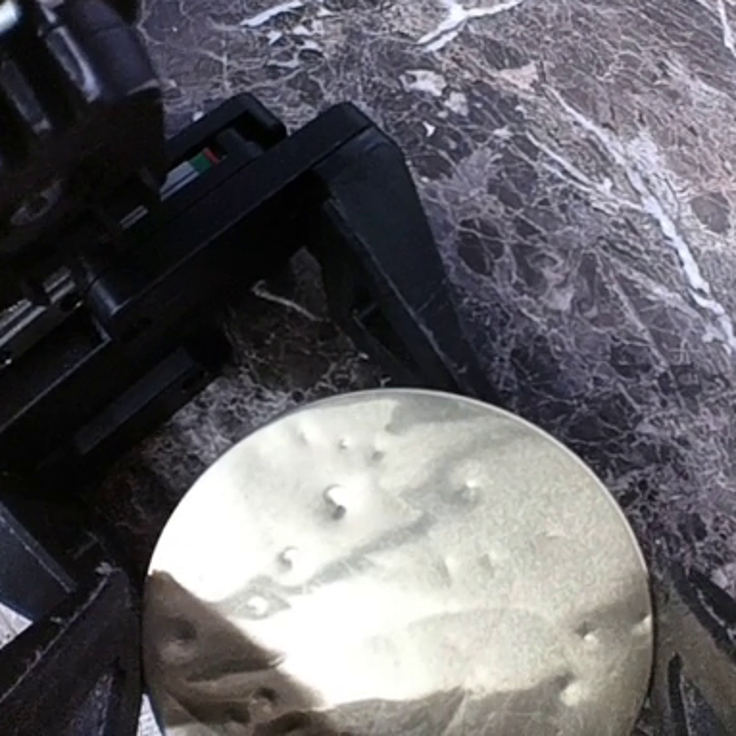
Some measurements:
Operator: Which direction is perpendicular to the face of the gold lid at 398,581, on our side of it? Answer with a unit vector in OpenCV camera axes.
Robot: (-0.09, -0.38, -0.92)
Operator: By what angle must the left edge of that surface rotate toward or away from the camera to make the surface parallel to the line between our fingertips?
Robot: Turn it toward the camera by 3°.
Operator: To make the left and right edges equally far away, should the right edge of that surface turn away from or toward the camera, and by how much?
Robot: Turn it away from the camera by 3°.
